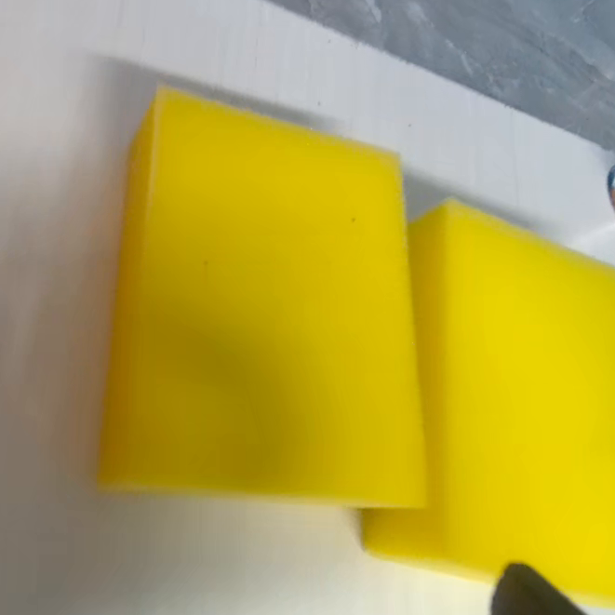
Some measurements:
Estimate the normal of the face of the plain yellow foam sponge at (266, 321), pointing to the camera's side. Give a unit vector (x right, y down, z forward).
x=0.51, y=-0.27, z=-0.82
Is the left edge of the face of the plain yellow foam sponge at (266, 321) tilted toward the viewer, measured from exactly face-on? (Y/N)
Y
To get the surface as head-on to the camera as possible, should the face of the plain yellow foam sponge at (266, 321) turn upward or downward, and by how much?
Turn it 16° downward
